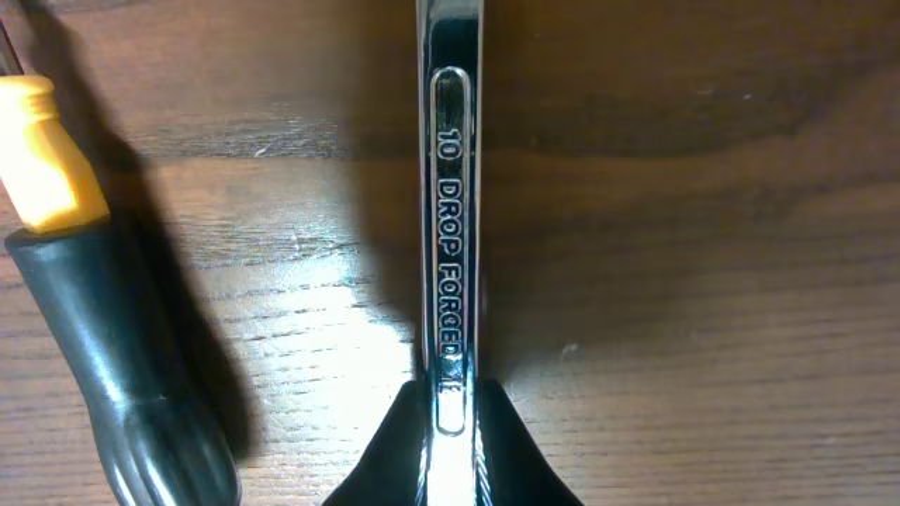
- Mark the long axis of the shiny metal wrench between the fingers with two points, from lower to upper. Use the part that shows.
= 451,505 and 445,0
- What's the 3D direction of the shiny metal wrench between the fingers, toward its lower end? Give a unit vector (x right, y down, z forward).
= x=0.01, y=0.94, z=0.35
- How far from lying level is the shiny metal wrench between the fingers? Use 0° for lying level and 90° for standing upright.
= 4°.
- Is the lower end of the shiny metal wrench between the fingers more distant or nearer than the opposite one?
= More distant.
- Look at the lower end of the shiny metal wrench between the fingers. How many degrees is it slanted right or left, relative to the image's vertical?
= 1° right.
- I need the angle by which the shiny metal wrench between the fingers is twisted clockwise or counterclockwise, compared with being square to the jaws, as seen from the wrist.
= 1° counterclockwise.
